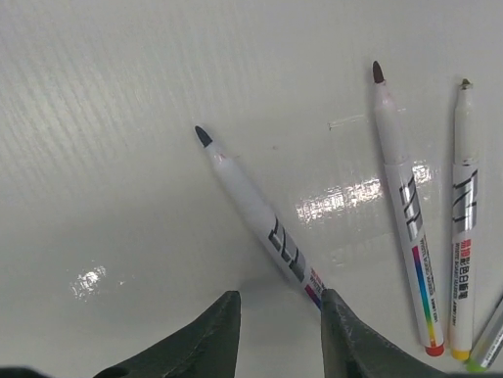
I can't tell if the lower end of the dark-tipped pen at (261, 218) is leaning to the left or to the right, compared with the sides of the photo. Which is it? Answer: Right
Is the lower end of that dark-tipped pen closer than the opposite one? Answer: No
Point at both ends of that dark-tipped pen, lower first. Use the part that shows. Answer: (323, 306) and (197, 125)
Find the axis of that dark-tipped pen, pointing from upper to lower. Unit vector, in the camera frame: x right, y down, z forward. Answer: [0.54, 0.80, 0.26]
